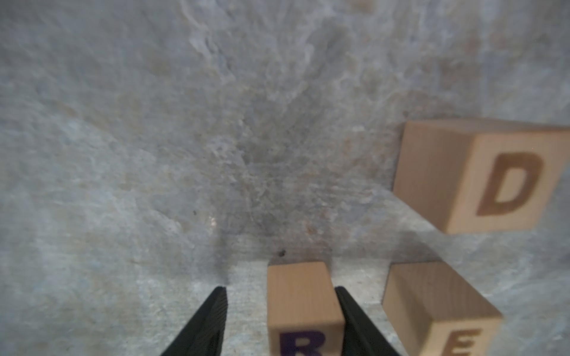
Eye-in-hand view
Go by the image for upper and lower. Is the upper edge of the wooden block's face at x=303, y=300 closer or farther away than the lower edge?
farther away
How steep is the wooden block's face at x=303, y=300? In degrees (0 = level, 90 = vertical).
89 deg
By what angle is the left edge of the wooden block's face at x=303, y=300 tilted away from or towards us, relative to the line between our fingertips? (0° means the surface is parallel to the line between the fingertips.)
away from us by 4 deg
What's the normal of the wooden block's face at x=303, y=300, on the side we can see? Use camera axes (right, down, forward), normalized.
(-0.07, -0.92, -0.38)
